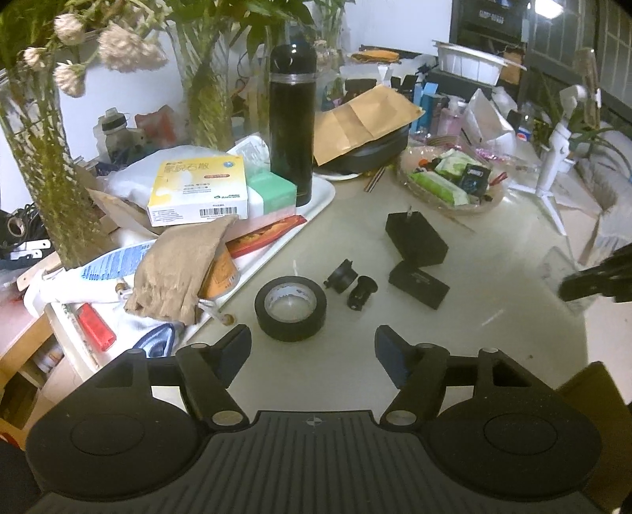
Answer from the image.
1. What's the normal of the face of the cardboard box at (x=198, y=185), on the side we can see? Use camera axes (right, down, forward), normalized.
[0.17, -0.66, -0.73]
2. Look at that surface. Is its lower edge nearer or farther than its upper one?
nearer
